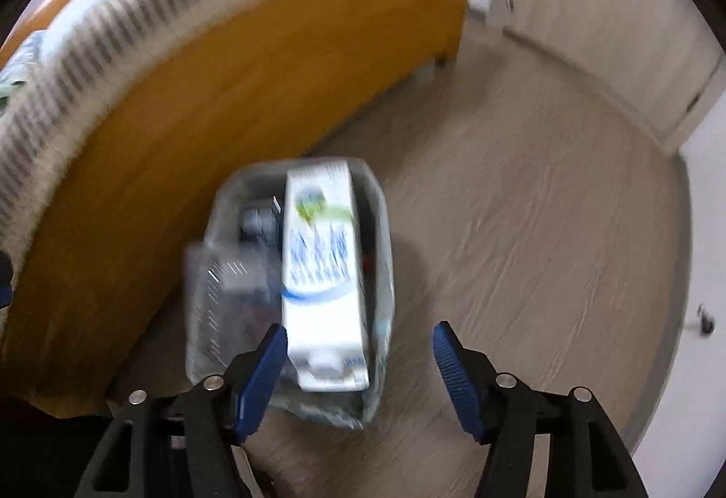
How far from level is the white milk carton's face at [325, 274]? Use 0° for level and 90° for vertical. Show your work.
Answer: Normal (right, down, forward): [-0.09, -0.39, -0.92]
Up: [-0.07, -0.37, -0.93]
Result: 2 degrees
